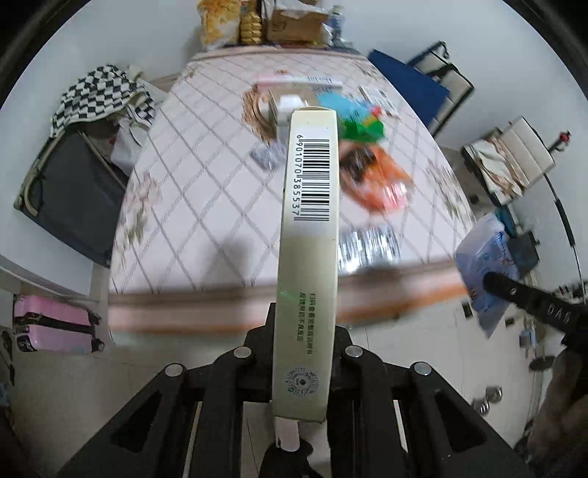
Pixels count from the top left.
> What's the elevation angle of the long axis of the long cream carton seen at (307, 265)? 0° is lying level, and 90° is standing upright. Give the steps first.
Ends: upper (312, 107); lower (298, 422)
Axis, lower to upper (right, down, forward): x=0.05, y=-0.97, z=0.23
Up: x=0.07, y=-0.40, z=-0.92
Result: 10°
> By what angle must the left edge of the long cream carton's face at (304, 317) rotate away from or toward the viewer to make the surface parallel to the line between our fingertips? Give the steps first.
Normal (right, down, forward): x=-0.12, y=-0.23, z=-0.97
Line between the fingertips: x=1.00, y=0.01, z=0.00
Result: turn it toward the viewer by 7°
